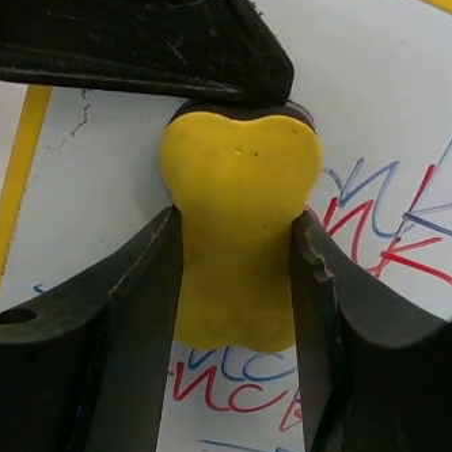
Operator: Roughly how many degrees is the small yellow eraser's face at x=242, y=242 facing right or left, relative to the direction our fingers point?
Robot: 0°
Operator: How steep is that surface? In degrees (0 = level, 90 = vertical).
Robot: 34°
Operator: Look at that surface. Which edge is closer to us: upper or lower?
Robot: The upper edge
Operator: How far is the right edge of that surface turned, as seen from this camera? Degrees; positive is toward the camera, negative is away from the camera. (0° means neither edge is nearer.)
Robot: 3
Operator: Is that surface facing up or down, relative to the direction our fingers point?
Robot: Up
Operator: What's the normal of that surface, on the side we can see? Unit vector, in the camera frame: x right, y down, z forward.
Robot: (-0.07, 0.50, -0.86)
